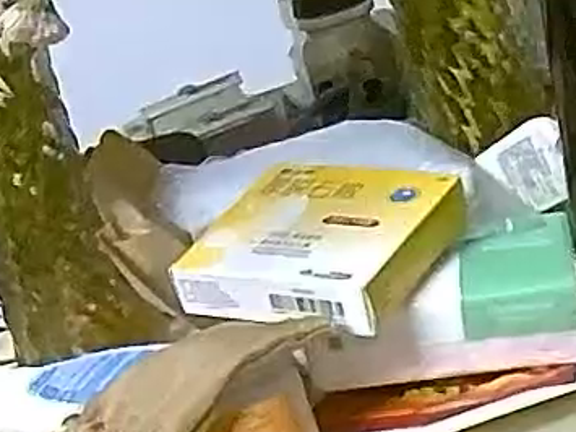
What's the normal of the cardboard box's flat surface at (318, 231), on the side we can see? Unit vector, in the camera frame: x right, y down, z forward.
[-0.25, -0.83, -0.49]

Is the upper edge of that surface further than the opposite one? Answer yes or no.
yes

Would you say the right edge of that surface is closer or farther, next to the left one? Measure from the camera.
closer

